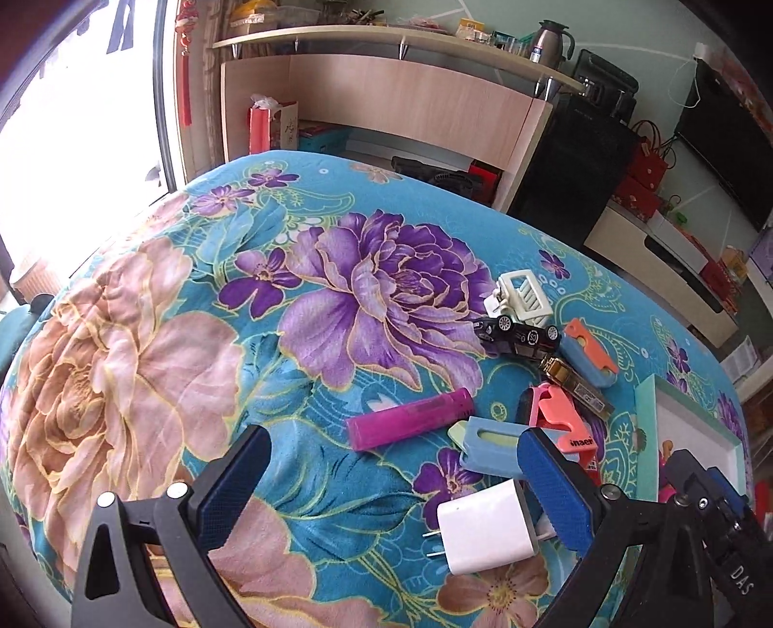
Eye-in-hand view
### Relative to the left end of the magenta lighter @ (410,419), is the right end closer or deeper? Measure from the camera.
deeper

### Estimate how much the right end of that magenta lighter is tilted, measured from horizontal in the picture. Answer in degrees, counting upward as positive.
18

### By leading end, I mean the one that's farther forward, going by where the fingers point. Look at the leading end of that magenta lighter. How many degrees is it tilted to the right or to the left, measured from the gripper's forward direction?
to the right by 69°

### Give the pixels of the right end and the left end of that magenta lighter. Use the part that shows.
(471,398) and (348,438)

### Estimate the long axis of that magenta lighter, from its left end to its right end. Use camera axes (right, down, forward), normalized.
(0.93, -0.17, 0.33)

